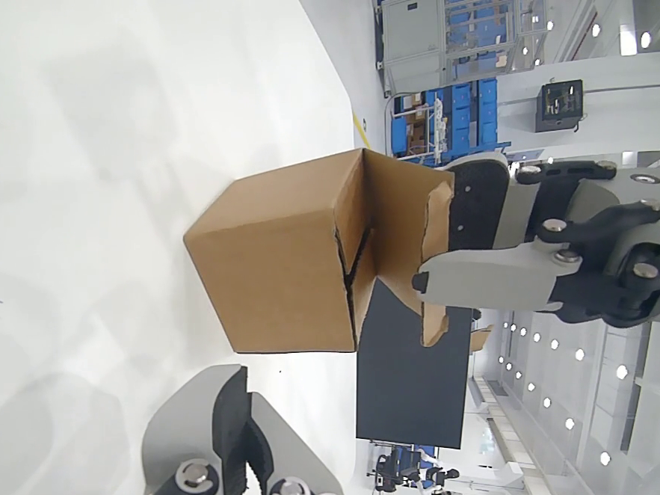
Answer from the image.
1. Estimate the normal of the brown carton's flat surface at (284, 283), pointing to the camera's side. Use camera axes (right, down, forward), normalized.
x=-0.17, y=0.43, z=-0.89
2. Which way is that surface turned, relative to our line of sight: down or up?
Down.
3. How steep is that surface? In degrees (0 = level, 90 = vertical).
90°.
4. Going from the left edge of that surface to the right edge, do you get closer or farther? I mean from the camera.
Closer.
